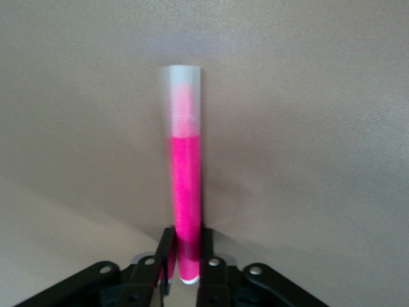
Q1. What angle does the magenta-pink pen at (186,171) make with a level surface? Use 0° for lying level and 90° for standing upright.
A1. 3°

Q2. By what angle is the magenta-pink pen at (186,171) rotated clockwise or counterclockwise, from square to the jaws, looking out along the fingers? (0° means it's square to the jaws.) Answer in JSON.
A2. {"direction": "none", "degrees": 0}

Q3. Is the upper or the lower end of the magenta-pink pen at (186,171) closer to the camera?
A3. Upper

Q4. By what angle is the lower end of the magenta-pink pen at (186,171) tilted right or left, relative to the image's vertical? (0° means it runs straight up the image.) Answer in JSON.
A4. {"direction": "right", "degrees": 2}

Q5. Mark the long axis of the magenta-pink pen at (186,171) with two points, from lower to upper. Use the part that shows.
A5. (189,283) and (183,65)

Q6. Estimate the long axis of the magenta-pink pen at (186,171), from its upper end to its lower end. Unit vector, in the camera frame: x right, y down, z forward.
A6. x=0.01, y=0.97, z=0.26

